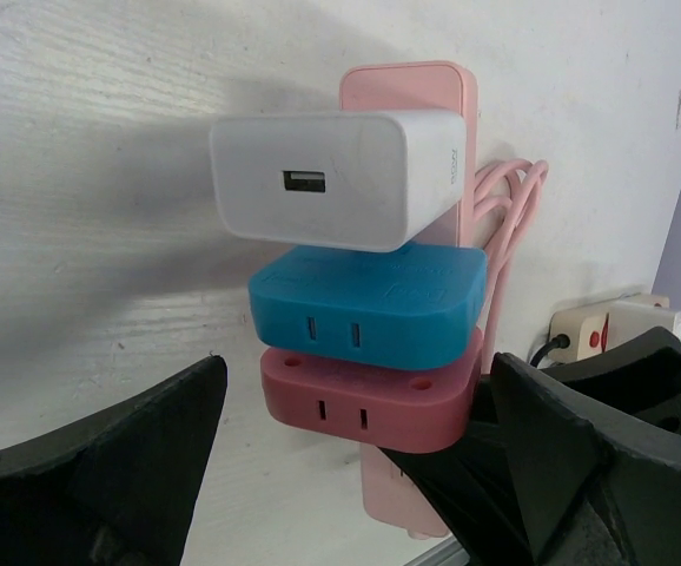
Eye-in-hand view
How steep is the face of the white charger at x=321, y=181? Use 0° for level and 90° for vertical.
61°
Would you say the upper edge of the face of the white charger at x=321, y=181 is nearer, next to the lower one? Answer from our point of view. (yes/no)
yes
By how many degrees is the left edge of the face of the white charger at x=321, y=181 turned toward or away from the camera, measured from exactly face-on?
26° away
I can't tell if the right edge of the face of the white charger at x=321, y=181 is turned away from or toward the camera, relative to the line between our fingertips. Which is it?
toward
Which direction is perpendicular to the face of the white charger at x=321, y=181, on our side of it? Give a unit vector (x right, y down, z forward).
x=-0.39, y=0.34, z=-0.85
